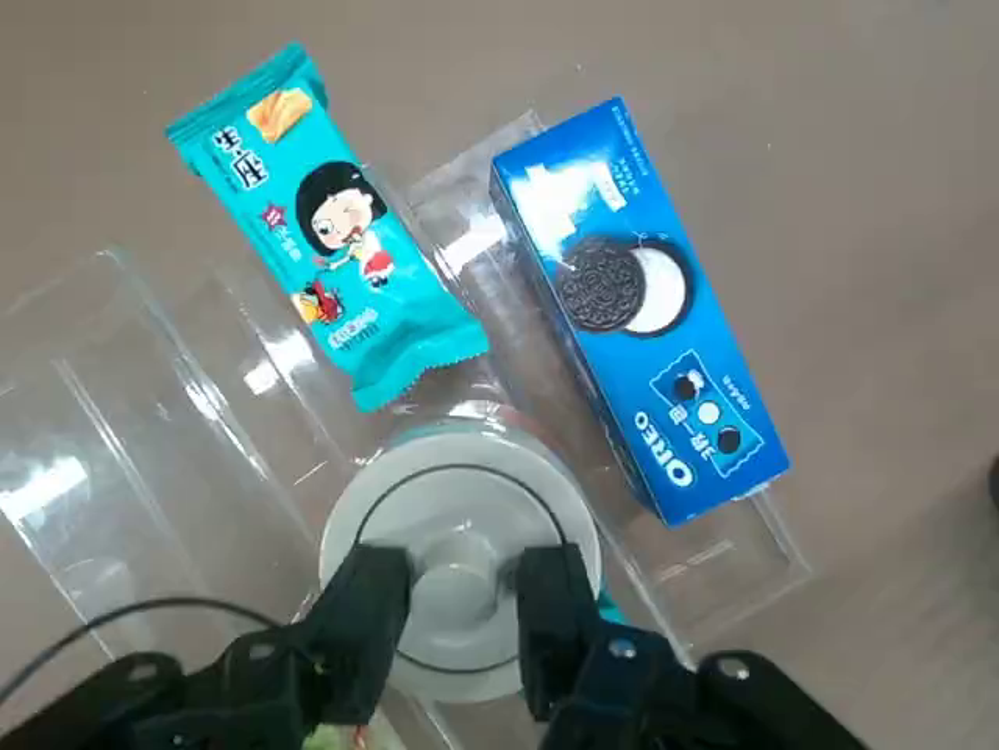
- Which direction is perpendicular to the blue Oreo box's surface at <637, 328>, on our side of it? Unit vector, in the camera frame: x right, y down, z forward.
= x=0.01, y=0.06, z=-1.00
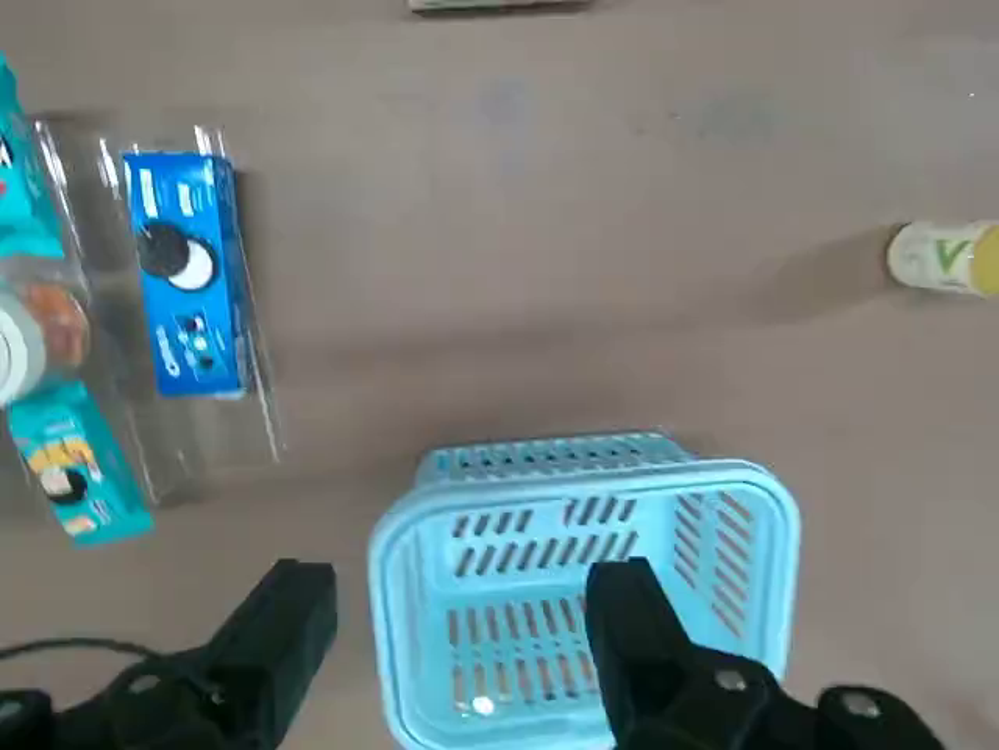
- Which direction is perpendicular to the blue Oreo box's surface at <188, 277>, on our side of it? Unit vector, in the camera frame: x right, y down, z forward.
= x=0.12, y=0.24, z=-0.96
